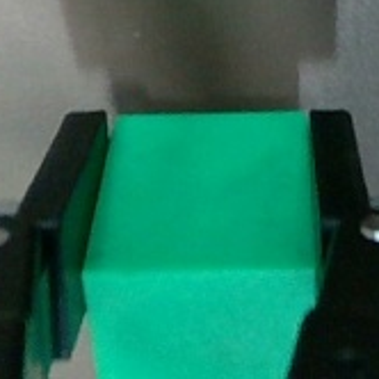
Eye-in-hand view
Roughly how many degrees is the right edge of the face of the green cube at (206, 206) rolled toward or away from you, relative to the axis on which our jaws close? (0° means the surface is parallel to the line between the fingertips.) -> 1° toward
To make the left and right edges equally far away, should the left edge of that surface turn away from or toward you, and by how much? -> turn it 5° toward me
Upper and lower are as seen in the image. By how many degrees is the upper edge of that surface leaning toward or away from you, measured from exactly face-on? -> 42° away
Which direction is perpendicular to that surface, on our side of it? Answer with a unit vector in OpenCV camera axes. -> (-0.08, -0.69, -0.72)
